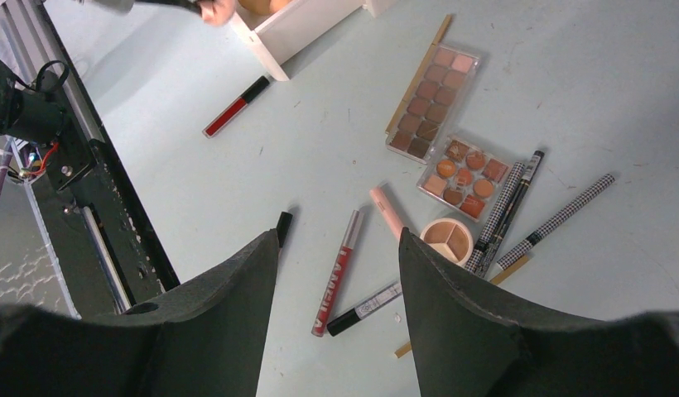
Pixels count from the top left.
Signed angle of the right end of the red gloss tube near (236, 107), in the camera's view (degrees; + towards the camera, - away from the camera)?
8
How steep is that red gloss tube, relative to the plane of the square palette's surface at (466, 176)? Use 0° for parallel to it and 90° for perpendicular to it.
0°
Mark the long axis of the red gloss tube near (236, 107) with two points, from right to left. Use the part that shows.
(268, 78) and (205, 135)
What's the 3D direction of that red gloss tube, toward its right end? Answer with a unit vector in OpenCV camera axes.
x=0.76, y=-0.64, z=-0.09
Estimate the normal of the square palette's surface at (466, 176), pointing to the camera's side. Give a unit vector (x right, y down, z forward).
x=-0.27, y=-0.20, z=-0.94
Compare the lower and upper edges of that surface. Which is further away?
the upper edge
